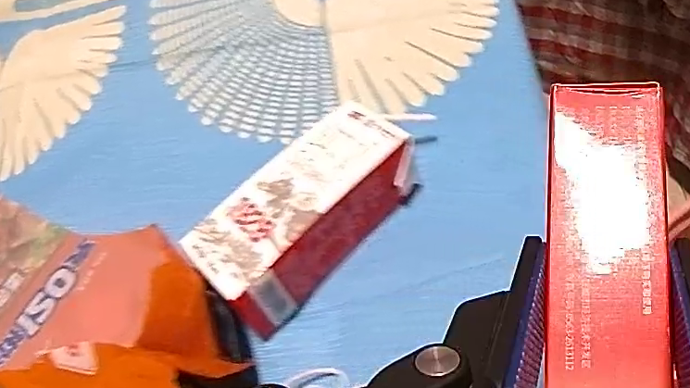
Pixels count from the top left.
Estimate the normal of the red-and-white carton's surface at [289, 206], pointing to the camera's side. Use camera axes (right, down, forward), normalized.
[-0.22, -0.61, -0.76]
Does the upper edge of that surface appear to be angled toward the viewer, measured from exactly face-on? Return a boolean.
false
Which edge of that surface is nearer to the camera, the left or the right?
right
